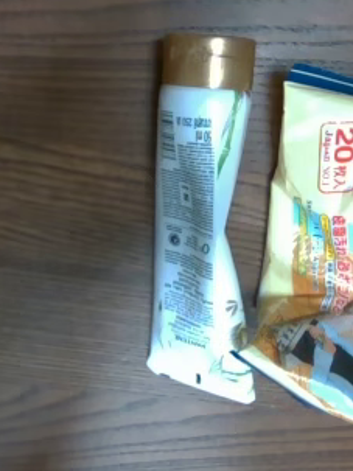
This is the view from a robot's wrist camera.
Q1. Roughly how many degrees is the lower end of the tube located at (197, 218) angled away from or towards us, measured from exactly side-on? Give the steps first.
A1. Ends: lower (191, 401); upper (202, 35)
Axis, upper to lower (right, down, forward): x=-0.01, y=0.93, z=0.37
Result: away from us by 22 deg

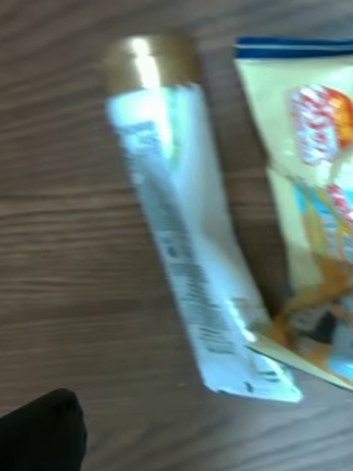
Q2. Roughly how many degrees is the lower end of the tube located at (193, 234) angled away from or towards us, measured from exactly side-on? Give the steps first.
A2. Ends: lower (250, 419); upper (133, 36)
Axis, upper to lower (right, down, forward): x=0.28, y=0.92, z=0.26
Result: away from us by 18 deg

